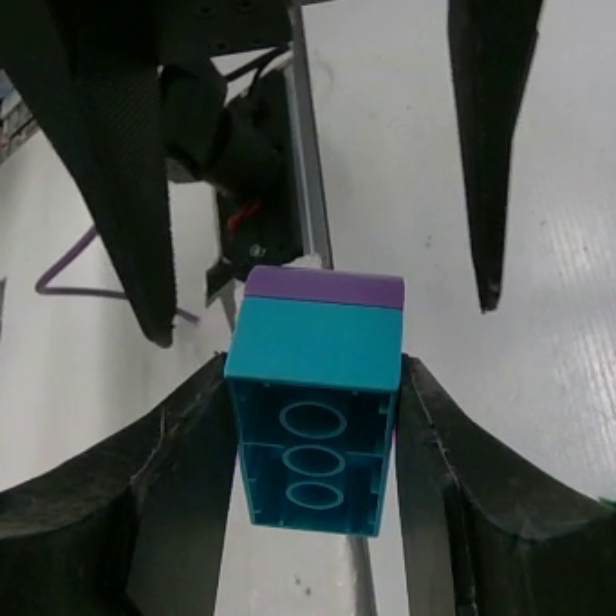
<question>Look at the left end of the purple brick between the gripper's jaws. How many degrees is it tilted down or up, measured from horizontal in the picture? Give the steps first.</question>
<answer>Ends: left column 245, row 278; right column 404, row 293
Result: 5 deg up</answer>
